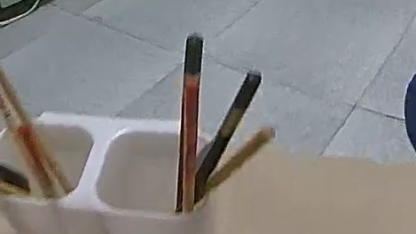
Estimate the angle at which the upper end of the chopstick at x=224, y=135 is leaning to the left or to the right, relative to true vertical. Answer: 26° right
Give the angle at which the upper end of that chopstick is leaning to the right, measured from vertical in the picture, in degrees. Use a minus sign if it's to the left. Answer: 28
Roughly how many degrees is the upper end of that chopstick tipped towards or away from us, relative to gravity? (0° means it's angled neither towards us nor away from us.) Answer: 1° away
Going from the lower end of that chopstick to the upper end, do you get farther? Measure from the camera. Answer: no
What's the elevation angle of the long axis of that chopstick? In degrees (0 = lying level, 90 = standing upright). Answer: 64°
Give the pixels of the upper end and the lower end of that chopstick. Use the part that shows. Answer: x=257, y=72 and x=190, y=197
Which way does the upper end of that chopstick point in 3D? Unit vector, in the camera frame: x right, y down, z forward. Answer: [0.35, -0.73, -0.59]
